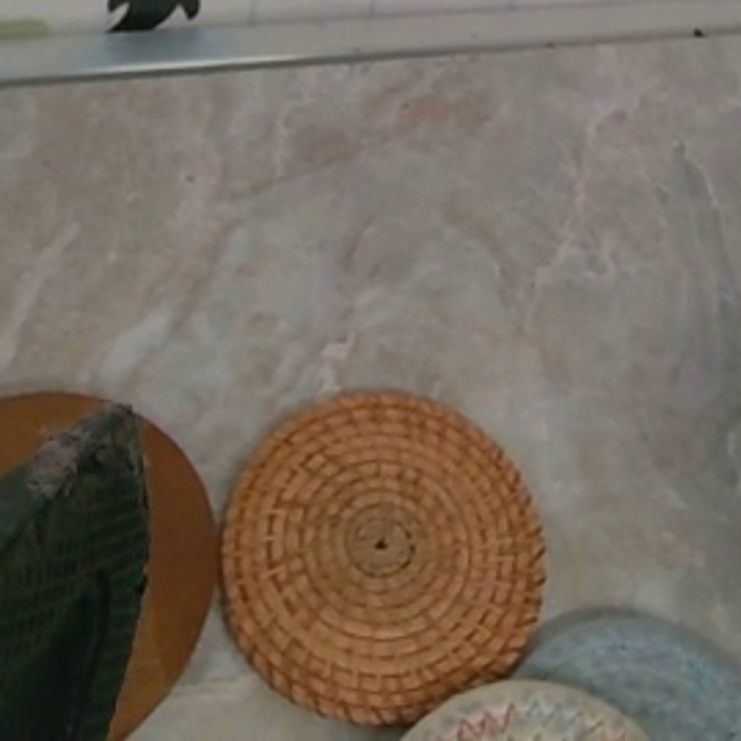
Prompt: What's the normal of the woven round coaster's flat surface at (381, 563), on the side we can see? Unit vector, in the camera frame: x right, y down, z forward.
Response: [0.15, -0.47, -0.87]

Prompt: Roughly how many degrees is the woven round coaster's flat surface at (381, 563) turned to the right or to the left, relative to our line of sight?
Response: 10 deg to the right

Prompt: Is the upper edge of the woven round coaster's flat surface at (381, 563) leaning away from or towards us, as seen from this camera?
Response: away from us

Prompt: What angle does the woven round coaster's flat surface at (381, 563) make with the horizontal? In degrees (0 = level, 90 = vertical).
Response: 1 deg

